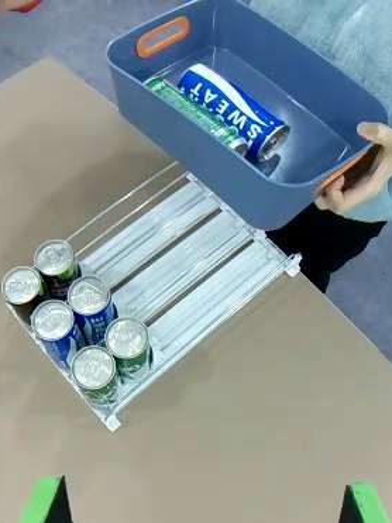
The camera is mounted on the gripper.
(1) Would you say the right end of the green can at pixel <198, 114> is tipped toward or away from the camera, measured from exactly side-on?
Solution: Toward the camera
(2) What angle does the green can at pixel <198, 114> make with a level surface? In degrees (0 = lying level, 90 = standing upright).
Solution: 4 deg
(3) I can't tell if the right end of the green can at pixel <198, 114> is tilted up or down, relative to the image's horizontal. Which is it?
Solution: Down
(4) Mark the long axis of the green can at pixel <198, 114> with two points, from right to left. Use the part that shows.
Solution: <248, 151> and <148, 79>
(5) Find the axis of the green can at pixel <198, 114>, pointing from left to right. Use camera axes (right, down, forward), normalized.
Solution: (0.75, 0.64, -0.18)
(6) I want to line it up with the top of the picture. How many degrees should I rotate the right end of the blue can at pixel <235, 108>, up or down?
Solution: Turn it up by 38 deg
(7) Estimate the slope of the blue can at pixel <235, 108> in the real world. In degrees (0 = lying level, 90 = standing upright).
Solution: 1 deg
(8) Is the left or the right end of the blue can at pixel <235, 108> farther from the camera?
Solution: The left end
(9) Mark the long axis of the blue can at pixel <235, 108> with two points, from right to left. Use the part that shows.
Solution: <282, 146> and <186, 71>
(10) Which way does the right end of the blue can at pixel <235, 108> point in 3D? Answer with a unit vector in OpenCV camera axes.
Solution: (0.69, 0.68, -0.27)
